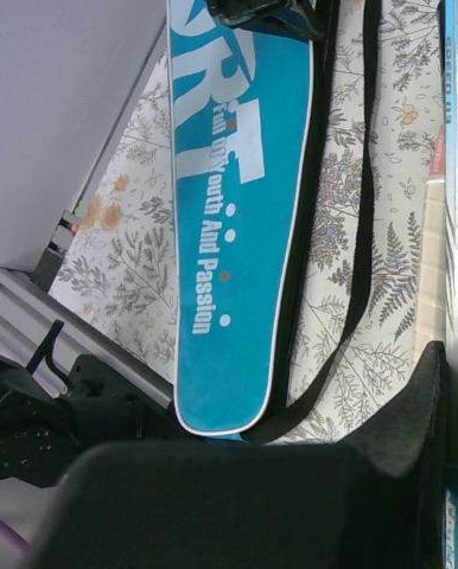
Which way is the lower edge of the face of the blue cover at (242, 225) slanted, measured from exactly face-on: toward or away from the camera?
Toward the camera.

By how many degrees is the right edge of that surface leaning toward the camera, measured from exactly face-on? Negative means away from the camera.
45

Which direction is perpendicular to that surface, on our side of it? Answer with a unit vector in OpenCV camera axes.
x=-0.70, y=-0.21, z=-0.68

